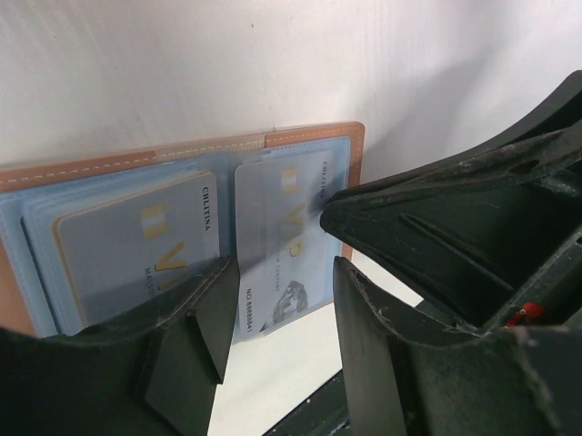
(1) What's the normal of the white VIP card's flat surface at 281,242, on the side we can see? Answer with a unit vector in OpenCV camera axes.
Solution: x=0.60, y=0.35, z=-0.72
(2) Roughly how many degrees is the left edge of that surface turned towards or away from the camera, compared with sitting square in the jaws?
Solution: towards by 38 deg
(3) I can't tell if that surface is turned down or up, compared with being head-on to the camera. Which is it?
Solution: down
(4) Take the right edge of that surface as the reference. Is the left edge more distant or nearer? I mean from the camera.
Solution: nearer
